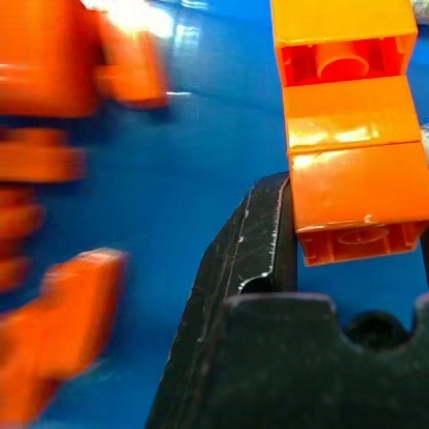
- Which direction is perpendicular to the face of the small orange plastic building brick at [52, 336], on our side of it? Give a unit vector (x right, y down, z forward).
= [-0.21, 0.05, -0.98]
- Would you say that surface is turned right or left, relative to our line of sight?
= Left.
